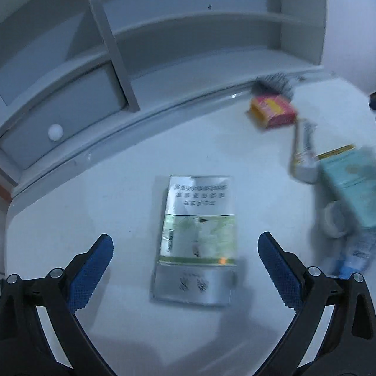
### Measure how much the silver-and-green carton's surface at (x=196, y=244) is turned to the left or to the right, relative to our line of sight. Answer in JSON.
{"direction": "left", "degrees": 4}

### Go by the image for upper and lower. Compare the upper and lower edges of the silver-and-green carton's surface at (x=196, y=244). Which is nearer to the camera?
lower

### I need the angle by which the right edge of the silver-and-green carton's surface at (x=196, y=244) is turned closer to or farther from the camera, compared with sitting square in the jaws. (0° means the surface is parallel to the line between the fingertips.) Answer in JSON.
{"direction": "closer", "degrees": 9}

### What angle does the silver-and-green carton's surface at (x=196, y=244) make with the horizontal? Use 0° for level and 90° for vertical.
1°

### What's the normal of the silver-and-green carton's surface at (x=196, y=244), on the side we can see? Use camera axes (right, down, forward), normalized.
(-0.12, -0.53, -0.84)

